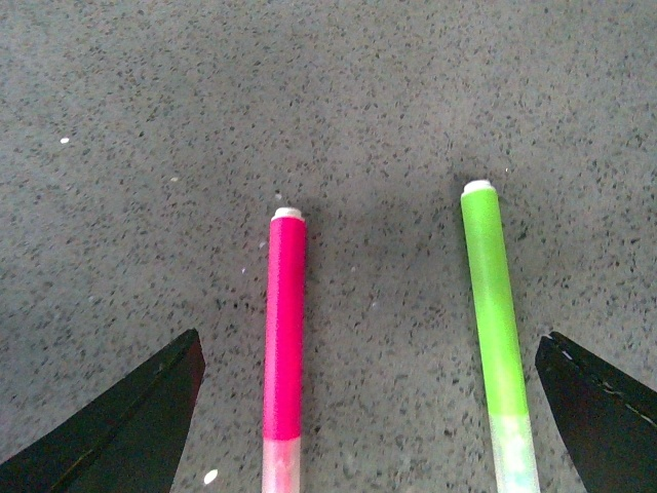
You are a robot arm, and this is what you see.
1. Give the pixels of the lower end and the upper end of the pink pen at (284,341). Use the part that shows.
(279,492) and (289,208)
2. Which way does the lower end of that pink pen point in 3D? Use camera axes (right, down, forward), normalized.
[-0.01, 0.97, -0.25]
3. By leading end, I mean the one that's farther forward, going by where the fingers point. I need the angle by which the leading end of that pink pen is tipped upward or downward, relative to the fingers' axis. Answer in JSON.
{"direction": "up", "degrees": 46}
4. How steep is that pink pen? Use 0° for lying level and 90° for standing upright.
0°
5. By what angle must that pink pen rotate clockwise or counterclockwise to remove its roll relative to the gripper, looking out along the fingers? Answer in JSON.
{"turn": "none", "degrees": 0}
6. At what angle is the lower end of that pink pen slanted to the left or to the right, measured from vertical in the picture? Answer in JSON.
{"direction": "left", "degrees": 2}
